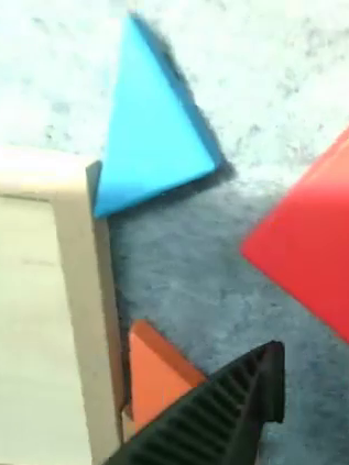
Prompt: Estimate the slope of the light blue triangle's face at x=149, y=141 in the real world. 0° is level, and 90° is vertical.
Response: 1 deg

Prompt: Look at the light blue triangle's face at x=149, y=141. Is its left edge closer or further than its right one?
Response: Further

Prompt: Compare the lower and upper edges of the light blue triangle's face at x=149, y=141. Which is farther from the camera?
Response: Lower

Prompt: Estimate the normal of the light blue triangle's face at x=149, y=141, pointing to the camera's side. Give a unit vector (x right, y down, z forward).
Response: x=-0.29, y=0.38, z=-0.88

